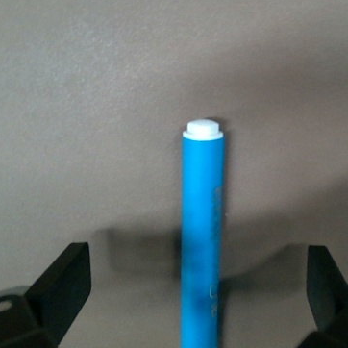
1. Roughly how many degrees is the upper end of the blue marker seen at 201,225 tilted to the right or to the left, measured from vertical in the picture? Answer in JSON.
{"direction": "none", "degrees": 0}
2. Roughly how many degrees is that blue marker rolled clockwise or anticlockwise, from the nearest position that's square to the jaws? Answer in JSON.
{"direction": "clockwise", "degrees": 1}
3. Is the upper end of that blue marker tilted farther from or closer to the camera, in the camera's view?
closer
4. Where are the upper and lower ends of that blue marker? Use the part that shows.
201,119 and 201,347
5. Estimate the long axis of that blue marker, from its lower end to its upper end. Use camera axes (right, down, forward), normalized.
(-0.02, -0.96, -0.28)
